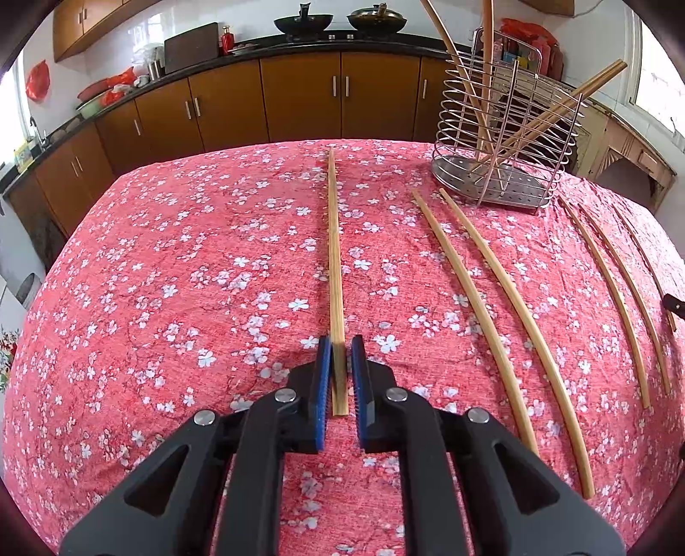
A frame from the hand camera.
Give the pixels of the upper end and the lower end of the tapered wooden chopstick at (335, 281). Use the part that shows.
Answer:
(331, 147) and (341, 415)
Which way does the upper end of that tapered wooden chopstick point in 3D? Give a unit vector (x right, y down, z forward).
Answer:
[-0.05, -0.77, 0.64]
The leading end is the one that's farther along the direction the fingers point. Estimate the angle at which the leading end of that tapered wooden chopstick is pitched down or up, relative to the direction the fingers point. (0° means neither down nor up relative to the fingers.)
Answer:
Up by 35 deg.
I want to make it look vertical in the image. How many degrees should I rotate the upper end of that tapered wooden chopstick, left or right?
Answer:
Turn it right by 2 deg.
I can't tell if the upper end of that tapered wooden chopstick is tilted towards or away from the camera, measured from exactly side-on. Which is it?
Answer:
Away.
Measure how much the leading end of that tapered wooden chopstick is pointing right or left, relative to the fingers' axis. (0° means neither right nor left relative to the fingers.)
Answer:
Left by 3 deg.
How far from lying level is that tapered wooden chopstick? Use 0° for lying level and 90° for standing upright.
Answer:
1 deg.
